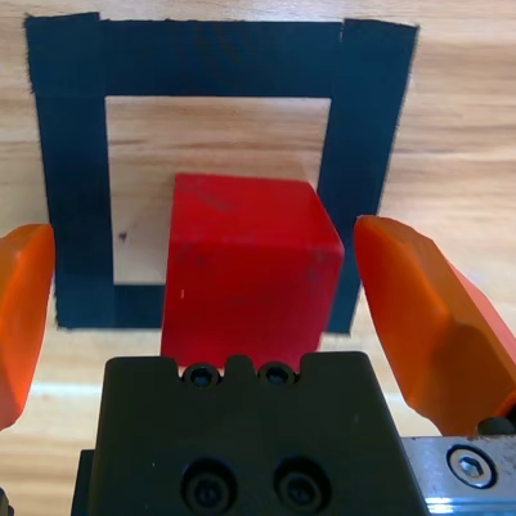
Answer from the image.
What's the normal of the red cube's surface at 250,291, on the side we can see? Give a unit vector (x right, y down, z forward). x=0.15, y=0.44, z=-0.89
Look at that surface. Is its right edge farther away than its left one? yes
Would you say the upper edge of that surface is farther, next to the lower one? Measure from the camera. no
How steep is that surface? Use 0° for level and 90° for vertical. 6 deg
